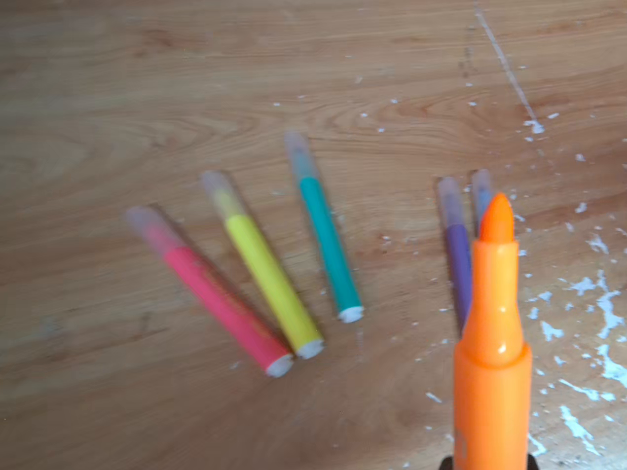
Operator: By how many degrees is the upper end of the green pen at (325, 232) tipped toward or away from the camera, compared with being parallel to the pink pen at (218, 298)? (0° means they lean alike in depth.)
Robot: 0°
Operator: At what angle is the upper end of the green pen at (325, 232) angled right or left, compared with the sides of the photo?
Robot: left by 18°
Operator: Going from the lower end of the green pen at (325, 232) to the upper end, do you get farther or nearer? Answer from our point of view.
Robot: farther
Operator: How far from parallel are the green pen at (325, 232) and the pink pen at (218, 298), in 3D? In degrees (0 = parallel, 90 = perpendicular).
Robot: 25°
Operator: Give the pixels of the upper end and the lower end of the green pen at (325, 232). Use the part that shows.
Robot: (292, 131) and (354, 321)
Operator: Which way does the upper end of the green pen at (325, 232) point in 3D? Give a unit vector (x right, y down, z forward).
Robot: [-0.24, -0.85, 0.47]
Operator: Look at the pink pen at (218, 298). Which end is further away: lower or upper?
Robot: the upper end
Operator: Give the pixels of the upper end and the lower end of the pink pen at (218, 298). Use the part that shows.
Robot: (132, 207) and (287, 371)
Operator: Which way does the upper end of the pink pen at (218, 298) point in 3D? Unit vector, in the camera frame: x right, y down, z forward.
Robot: [-0.61, -0.62, 0.49]
